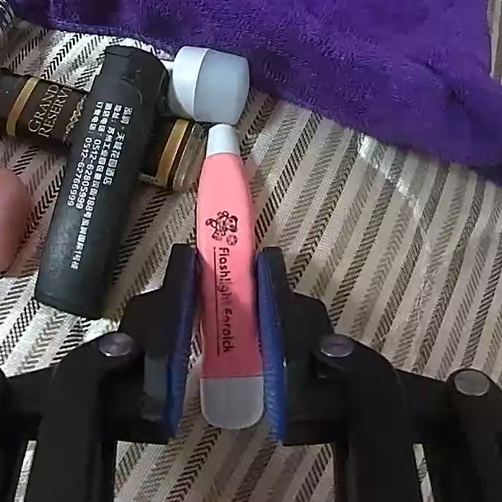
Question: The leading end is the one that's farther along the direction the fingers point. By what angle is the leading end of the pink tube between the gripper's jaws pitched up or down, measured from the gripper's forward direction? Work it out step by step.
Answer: Ends: upper (219, 125); lower (233, 428)
Axis, lower to upper (right, down, forward): x=-0.07, y=-0.95, z=0.30
Fingers: x=-0.06, y=-0.47, z=0.88
Result: Up by 44°

